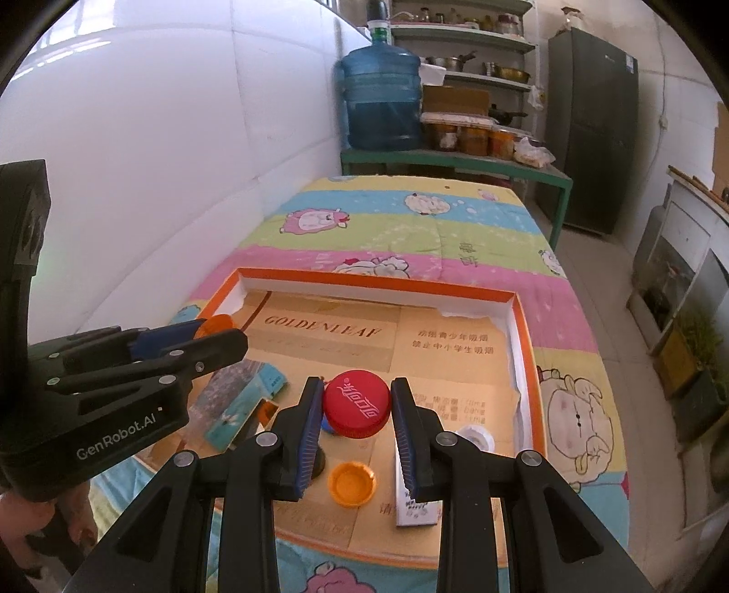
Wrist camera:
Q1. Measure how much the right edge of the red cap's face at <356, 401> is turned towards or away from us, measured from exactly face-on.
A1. 2° towards

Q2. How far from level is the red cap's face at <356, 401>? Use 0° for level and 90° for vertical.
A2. 12°

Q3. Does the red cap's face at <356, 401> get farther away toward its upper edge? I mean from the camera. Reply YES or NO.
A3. YES

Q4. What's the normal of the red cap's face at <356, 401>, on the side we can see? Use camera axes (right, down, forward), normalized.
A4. (0.00, -0.61, -0.79)

